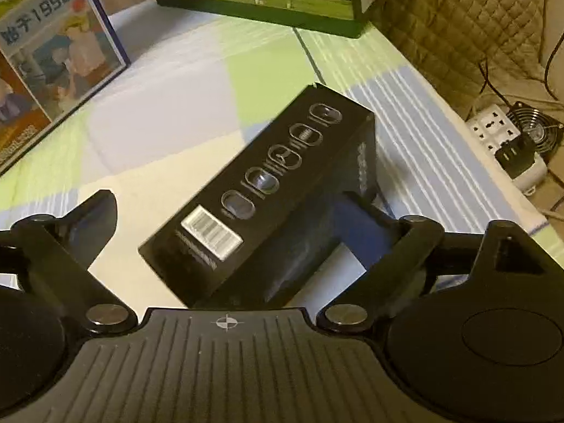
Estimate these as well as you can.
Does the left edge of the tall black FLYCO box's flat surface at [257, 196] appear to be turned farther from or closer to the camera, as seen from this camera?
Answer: Farther from the camera.
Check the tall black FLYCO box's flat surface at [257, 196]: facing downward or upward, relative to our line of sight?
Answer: Upward.
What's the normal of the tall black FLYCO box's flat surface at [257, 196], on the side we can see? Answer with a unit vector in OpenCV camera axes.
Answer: [-0.15, -0.47, -0.87]
